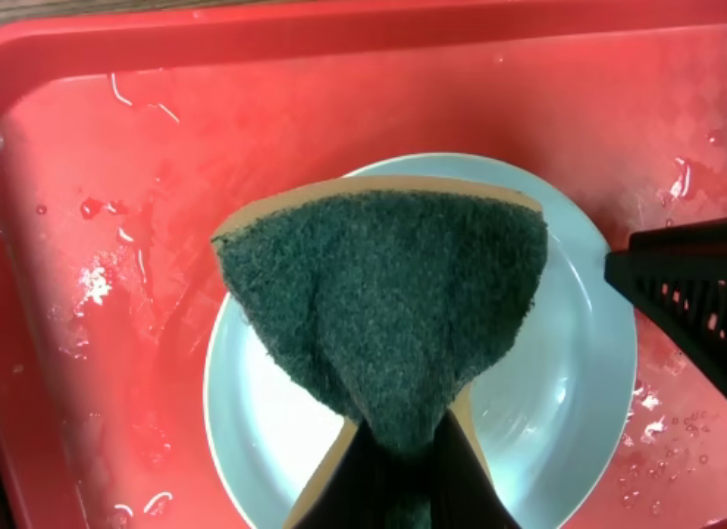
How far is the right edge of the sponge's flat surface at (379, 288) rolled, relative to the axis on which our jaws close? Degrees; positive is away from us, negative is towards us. 2
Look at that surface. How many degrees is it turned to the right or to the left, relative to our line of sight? 2 degrees to the left
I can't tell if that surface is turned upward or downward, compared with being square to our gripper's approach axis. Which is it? Upward
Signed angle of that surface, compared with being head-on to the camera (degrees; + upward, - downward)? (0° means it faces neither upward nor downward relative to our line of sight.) -6
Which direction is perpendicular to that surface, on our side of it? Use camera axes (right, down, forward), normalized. [-0.07, 0.05, -1.00]
